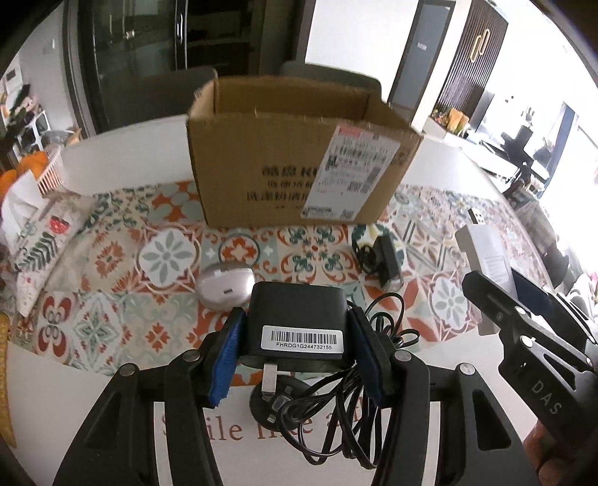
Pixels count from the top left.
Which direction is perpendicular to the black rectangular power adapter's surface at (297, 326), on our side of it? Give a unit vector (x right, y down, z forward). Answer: x=0.10, y=-0.71, z=-0.70
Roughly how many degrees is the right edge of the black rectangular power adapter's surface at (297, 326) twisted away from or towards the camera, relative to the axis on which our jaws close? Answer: 4 degrees away.
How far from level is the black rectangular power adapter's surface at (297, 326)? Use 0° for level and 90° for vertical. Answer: 10 degrees.
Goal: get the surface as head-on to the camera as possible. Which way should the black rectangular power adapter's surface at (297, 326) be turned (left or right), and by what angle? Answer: Turn it 6 degrees left.
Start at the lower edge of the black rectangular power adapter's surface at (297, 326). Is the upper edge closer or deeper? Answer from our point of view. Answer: Deeper.
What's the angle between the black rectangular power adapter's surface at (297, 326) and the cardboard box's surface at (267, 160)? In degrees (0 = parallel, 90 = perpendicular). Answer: 79 degrees.
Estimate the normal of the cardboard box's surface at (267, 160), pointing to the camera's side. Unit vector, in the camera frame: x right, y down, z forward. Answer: x=0.14, y=0.82, z=-0.55
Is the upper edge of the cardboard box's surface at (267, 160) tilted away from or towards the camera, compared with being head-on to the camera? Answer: Towards.
